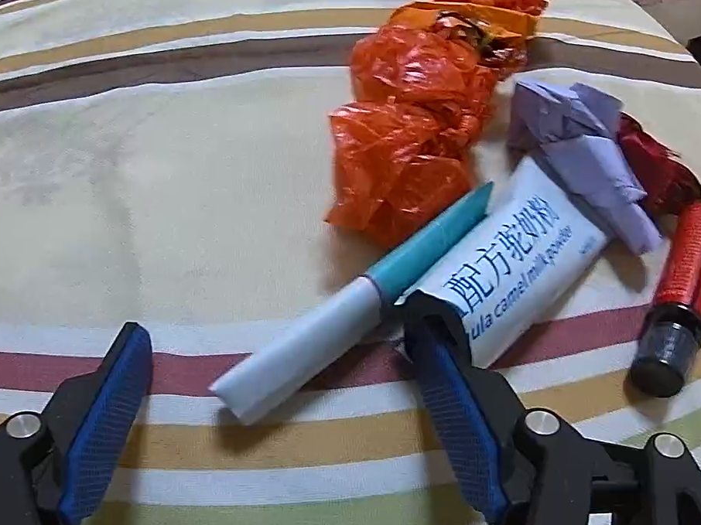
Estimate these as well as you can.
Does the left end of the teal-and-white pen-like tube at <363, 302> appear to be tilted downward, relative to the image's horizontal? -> Yep.
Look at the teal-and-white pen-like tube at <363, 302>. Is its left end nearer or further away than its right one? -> Nearer.
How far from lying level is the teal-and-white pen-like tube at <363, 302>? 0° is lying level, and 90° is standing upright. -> 4°.
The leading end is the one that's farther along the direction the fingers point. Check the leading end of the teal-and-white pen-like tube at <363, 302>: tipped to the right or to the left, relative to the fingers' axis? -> Right.
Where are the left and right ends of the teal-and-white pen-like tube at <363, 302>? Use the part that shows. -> <225, 409> and <493, 185>
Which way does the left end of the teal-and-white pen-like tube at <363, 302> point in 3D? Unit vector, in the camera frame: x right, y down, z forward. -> x=-0.74, y=0.59, z=-0.33
